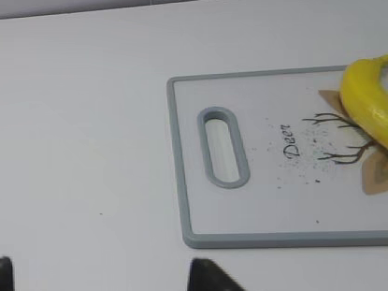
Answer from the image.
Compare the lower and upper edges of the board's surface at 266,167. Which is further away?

the upper edge

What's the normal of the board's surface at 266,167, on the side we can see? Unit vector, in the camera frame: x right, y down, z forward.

x=0.04, y=-0.69, z=-0.72

